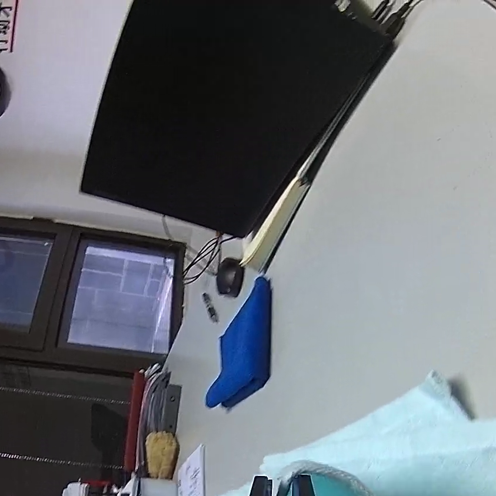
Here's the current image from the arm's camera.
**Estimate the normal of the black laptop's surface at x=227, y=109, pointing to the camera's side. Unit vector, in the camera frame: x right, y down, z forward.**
[-0.02, 0.73, -0.68]

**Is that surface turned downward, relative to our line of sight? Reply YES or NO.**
YES

